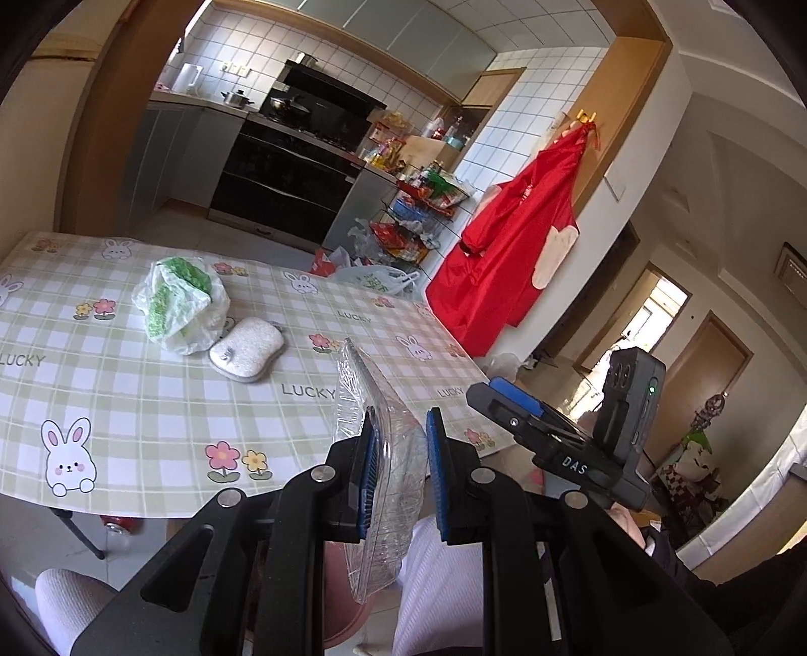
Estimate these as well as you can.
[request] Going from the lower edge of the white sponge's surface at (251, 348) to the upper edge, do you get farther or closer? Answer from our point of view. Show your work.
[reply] Normal (right, down, forward): [0.52, -0.77, -0.38]
Result: farther
